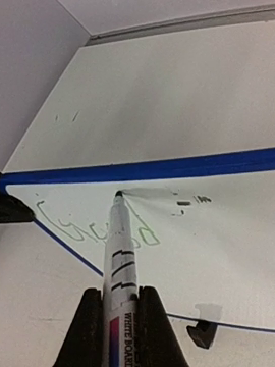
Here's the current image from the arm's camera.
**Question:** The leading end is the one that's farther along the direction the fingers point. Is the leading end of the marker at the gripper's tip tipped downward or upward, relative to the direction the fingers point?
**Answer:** Down.

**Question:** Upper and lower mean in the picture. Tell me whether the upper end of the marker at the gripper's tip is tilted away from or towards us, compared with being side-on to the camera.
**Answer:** Away.

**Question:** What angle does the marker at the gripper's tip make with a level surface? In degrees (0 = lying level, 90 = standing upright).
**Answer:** 24 degrees.

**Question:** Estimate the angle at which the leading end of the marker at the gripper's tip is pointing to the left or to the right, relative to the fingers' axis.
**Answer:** 0 degrees.

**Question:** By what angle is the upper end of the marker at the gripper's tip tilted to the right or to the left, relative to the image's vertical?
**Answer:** 0 degrees.

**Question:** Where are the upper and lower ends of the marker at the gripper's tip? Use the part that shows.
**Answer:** x=119, y=192 and x=120, y=366

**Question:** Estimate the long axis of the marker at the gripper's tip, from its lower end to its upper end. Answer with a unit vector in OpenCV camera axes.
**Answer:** (-0.05, -0.42, 0.90)

